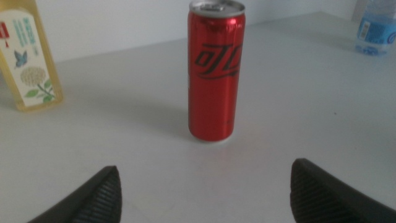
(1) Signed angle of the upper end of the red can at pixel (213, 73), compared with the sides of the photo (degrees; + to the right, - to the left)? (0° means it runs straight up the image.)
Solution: 1
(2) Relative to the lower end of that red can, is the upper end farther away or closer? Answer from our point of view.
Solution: Closer.
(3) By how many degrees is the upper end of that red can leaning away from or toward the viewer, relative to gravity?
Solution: Toward by 3 deg.
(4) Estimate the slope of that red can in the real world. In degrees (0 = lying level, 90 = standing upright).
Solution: 86 deg.
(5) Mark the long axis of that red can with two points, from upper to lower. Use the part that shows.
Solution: (214, 0) and (212, 141)
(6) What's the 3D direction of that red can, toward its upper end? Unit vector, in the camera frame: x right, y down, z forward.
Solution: [-0.02, -0.79, -0.61]
